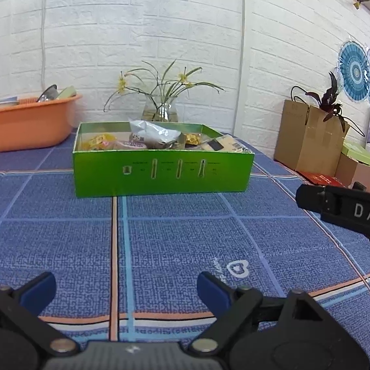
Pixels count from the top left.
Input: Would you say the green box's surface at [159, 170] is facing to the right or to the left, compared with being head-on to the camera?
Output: right
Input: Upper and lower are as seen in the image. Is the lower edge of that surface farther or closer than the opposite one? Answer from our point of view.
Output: farther
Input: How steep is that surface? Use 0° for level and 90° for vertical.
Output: 89°
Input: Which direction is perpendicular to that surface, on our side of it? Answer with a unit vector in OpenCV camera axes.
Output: x=0.33, y=0.45, z=-0.83
